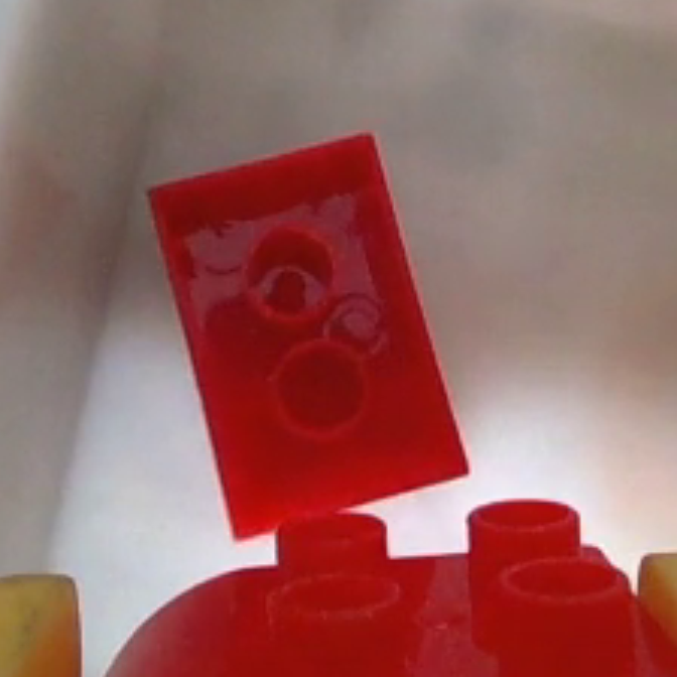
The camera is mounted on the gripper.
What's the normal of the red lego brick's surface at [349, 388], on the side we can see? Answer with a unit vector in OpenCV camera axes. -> (0.07, -0.09, -0.99)
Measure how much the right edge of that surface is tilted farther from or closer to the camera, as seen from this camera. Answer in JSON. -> {"direction": "farther", "degrees": 4}
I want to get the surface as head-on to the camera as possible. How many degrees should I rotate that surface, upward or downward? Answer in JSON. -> {"turn": "down", "degrees": 3}
